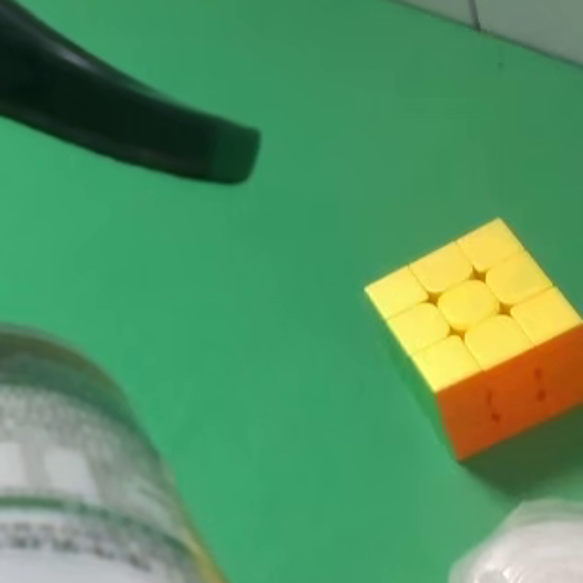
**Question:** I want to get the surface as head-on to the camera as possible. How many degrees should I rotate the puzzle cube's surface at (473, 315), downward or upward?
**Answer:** turn it 30 degrees downward

